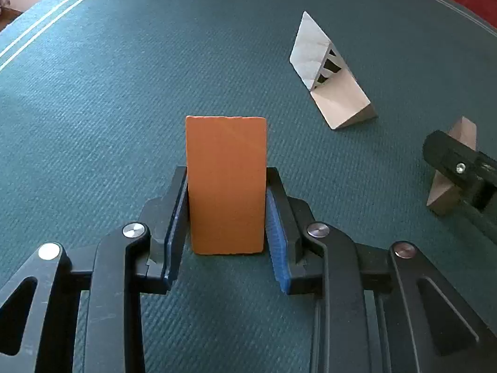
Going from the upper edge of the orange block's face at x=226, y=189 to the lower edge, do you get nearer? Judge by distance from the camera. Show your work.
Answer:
Normal (right, down, forward): [0.09, 0.35, -0.93]
Result: no
